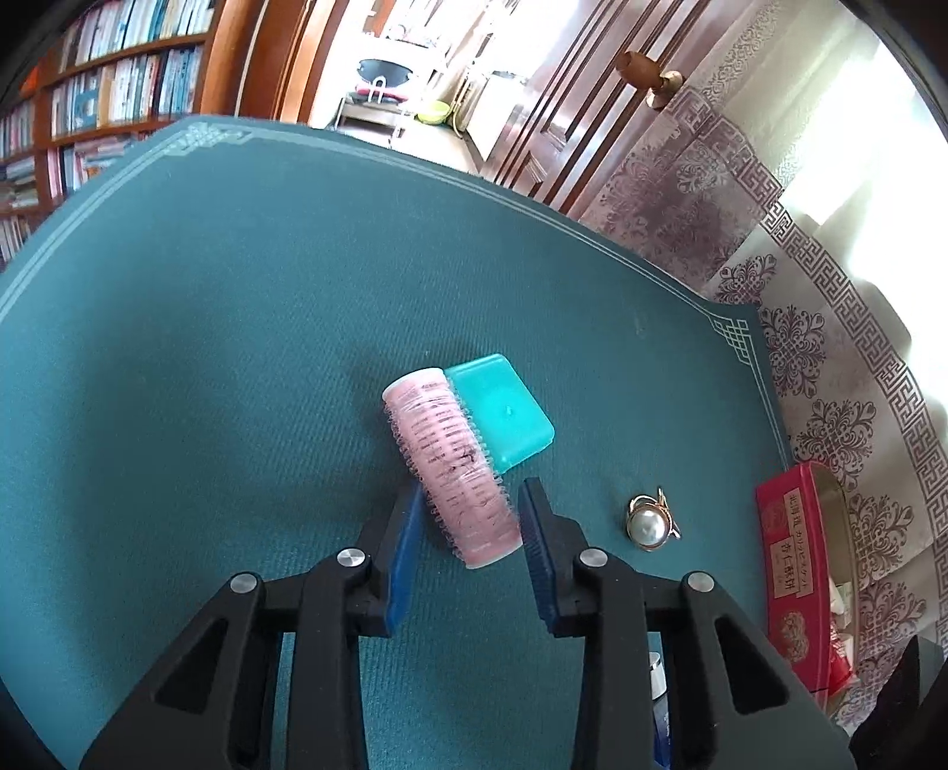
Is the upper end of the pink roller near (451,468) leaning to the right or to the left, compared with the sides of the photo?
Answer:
Left
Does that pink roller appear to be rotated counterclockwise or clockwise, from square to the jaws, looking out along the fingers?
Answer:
CCW
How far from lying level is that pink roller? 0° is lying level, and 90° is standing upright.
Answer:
4°
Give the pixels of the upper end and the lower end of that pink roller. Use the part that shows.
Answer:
(407,374) and (497,560)
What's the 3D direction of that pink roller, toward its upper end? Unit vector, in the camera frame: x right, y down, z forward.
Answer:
(-0.44, -0.86, 0.27)
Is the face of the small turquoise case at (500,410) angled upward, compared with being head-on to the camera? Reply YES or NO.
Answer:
YES
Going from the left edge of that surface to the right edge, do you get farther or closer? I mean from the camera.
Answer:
Farther
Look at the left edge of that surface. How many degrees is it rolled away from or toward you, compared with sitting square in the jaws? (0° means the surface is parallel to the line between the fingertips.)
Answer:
Toward by 22°
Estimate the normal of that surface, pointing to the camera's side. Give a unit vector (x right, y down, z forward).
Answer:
(0.40, -0.52, -0.75)
